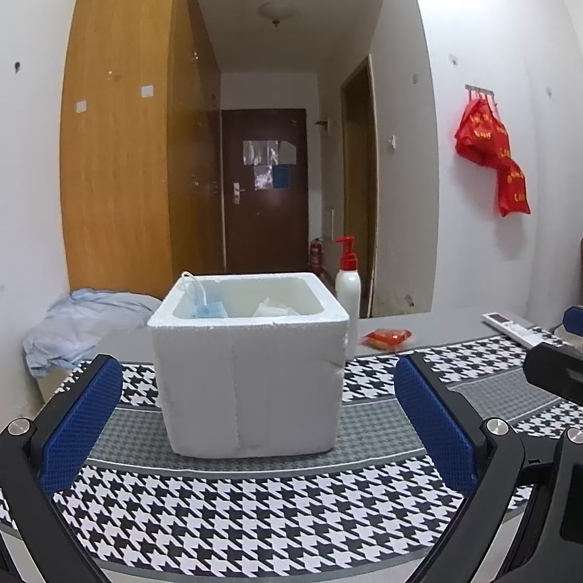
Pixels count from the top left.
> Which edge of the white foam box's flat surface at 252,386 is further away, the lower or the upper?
Lower
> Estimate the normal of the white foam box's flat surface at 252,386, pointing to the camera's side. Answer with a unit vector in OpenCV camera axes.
(0.15, 0.29, -0.94)
